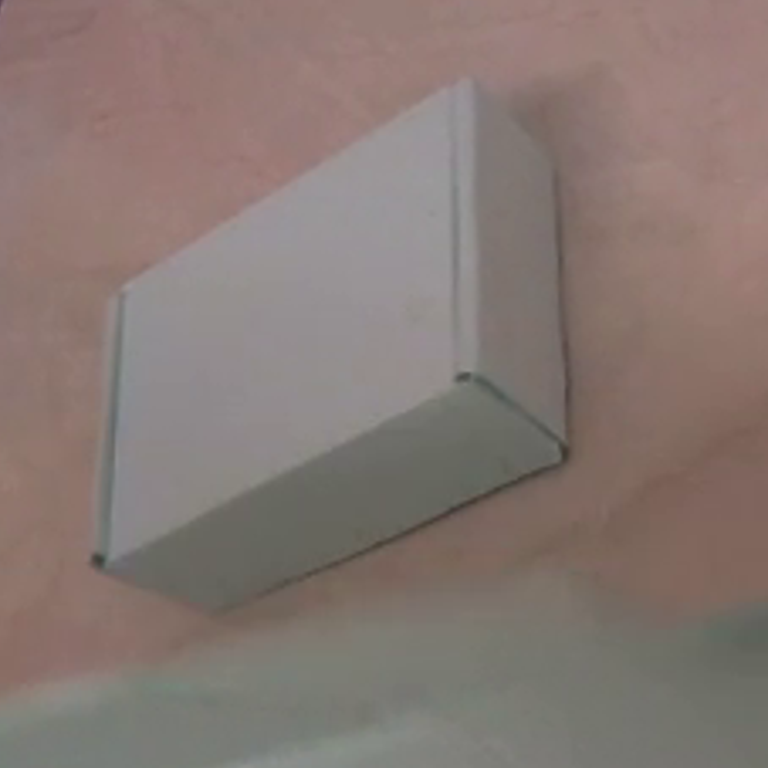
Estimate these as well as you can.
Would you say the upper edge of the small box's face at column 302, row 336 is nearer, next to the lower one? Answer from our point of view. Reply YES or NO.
NO
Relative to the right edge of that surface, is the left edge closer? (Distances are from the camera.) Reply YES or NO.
NO
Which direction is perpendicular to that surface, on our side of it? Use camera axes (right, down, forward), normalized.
[-0.68, -0.44, -0.58]
